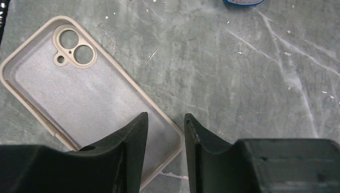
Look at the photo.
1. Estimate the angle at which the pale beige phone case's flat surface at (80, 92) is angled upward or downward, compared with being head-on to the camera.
2° down
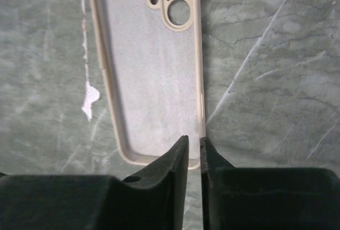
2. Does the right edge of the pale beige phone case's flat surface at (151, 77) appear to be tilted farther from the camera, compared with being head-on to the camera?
no
